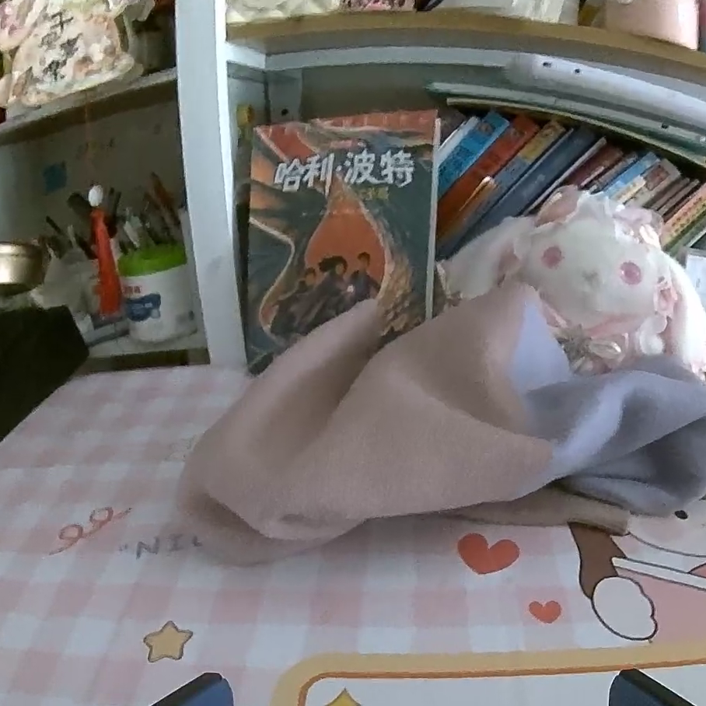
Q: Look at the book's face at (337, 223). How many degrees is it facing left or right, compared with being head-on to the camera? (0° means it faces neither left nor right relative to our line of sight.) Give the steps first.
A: Normal (right, down, forward): [-0.37, 0.11, -0.92]
Result: Left by 24°.
